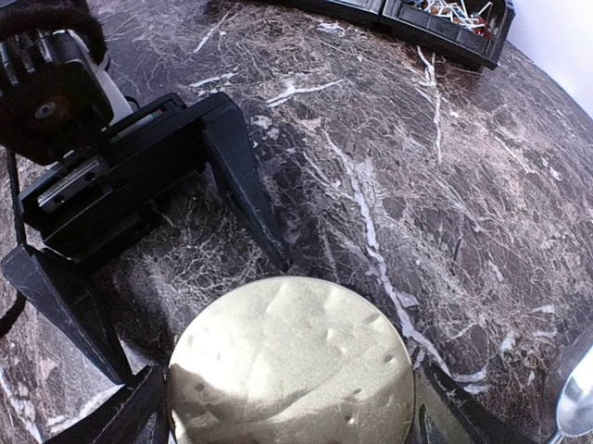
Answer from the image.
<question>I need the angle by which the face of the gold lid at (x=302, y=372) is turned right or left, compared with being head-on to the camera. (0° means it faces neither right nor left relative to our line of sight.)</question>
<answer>right by 1°</answer>
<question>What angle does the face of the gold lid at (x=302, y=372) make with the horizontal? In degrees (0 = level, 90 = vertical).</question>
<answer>3°</answer>
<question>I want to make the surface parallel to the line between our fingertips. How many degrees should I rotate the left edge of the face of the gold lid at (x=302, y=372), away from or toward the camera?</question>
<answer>turn it toward the camera by 1°</answer>
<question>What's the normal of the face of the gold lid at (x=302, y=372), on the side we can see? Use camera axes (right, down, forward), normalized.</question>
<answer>(0.00, -0.49, -0.87)</answer>
